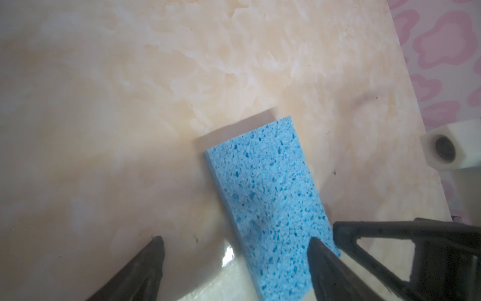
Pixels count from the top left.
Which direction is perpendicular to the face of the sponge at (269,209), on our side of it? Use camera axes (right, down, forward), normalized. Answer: (0.46, -0.12, -0.88)
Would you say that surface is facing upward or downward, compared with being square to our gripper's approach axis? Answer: Upward
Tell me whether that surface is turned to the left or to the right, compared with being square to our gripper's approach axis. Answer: To the right
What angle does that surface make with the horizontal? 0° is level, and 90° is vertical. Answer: 2°
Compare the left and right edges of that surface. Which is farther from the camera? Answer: The right edge
